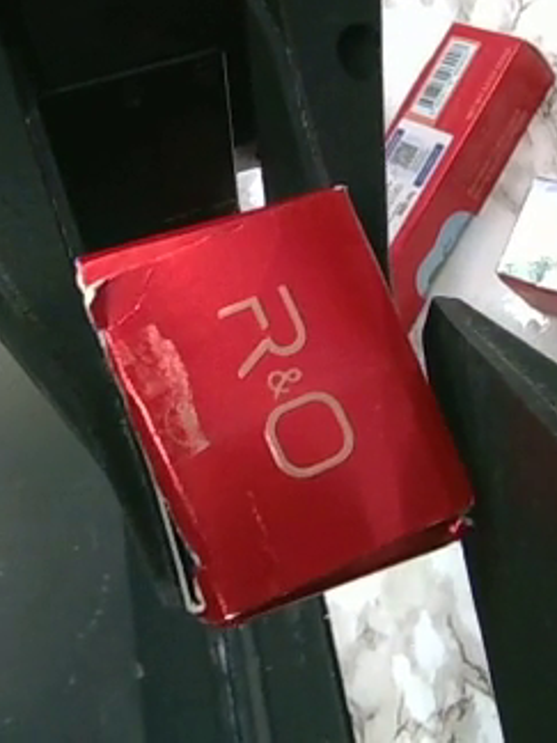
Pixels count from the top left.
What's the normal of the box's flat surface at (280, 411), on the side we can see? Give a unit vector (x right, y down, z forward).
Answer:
(0.06, -0.17, -0.98)
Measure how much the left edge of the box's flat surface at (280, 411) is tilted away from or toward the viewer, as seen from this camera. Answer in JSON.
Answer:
{"direction": "toward", "degrees": 4}
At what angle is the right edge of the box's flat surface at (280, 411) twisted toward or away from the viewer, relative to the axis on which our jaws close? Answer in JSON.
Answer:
{"direction": "away", "degrees": 1}
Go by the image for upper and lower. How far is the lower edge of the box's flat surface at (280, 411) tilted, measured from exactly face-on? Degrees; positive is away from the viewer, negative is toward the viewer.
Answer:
-7
